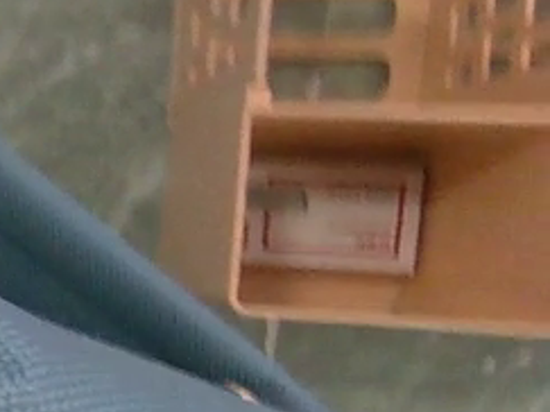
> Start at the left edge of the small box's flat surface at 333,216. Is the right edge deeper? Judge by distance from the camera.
Yes.
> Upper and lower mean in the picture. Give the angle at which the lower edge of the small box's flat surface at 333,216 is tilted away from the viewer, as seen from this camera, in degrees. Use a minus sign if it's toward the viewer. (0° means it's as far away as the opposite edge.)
0
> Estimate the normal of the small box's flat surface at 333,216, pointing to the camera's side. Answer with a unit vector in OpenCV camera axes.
[0.32, -0.01, -0.95]
